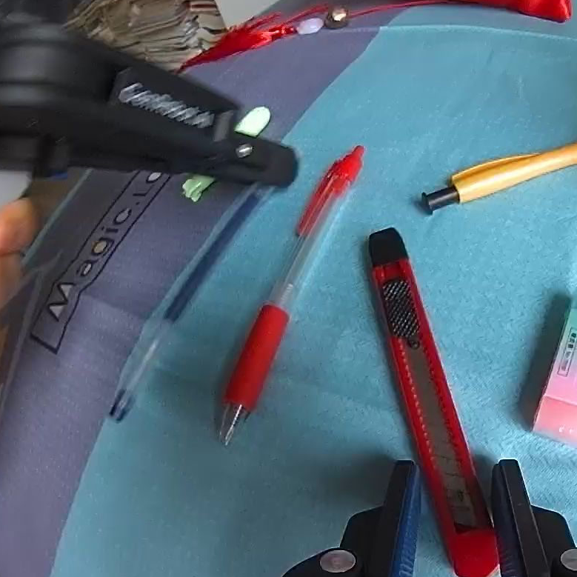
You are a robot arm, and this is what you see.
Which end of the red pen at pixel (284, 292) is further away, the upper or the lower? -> The upper end
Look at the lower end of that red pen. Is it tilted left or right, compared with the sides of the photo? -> Left
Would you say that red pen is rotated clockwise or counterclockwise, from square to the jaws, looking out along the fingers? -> Clockwise
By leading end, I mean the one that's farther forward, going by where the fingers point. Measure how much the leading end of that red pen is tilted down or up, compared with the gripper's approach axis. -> Up by 47 degrees
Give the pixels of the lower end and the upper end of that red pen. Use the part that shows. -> (225, 444) and (359, 145)
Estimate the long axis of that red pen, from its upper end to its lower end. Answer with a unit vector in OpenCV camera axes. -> (-0.36, 0.79, -0.49)
